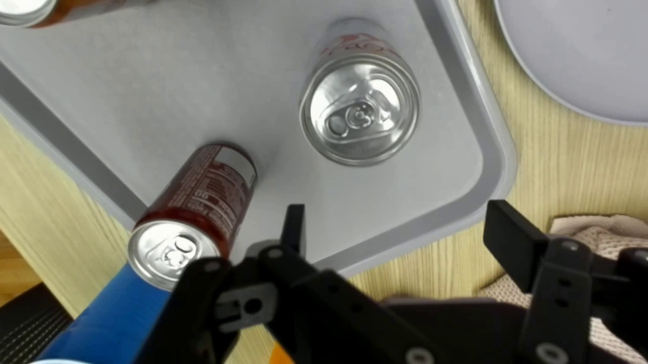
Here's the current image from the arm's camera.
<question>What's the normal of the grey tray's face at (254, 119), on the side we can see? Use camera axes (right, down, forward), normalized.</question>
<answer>[-0.04, 0.51, -0.86]</answer>
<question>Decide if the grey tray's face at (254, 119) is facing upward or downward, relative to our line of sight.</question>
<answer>Down</answer>
